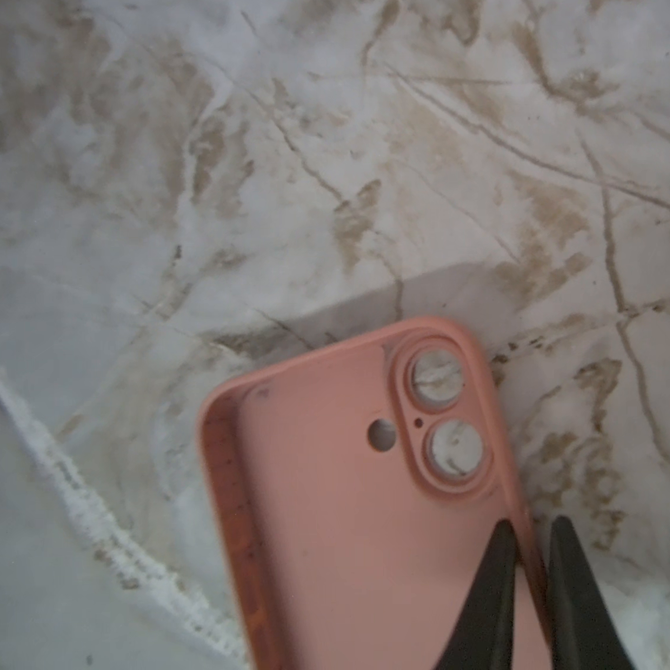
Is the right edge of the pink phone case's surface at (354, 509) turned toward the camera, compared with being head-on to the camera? yep
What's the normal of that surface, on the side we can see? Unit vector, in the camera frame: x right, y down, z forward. [-0.55, 0.04, -0.84]
